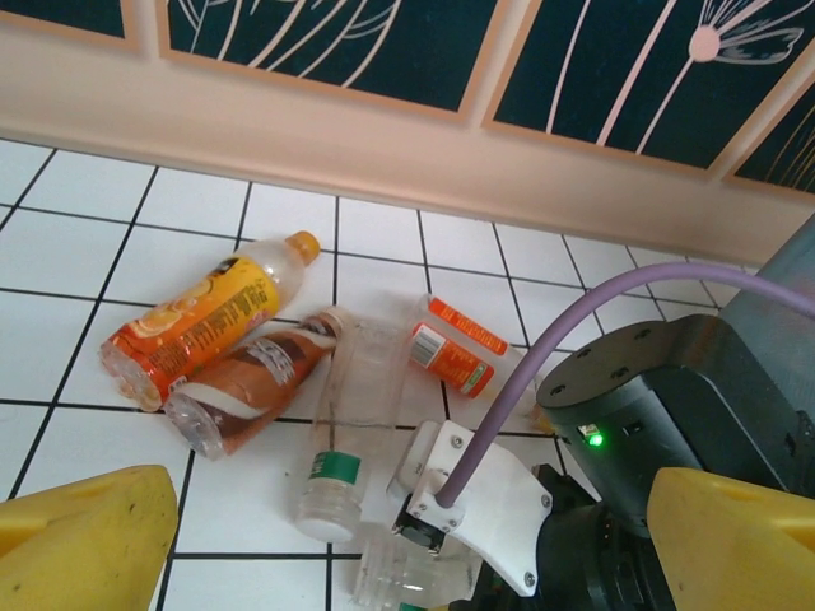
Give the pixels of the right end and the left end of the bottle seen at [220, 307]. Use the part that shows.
[313, 236] and [115, 386]
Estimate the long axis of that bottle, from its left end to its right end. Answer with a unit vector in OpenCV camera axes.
[0.46, -0.54, 0.71]
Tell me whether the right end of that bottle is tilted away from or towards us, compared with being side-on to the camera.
away
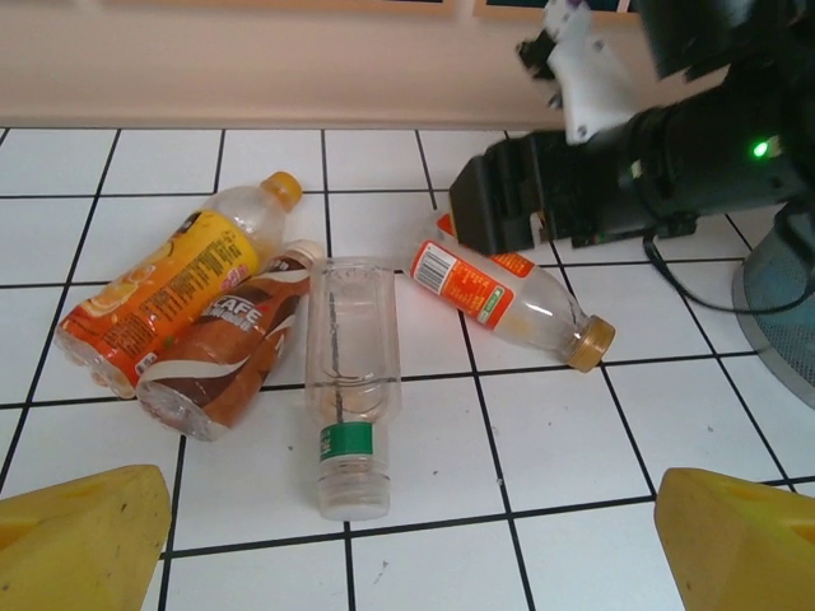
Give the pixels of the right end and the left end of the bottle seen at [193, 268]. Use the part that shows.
[294, 179] and [80, 368]
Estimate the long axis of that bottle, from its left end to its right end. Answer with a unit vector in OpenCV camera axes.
[0.44, -0.66, 0.61]
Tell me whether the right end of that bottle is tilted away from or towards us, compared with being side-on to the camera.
away
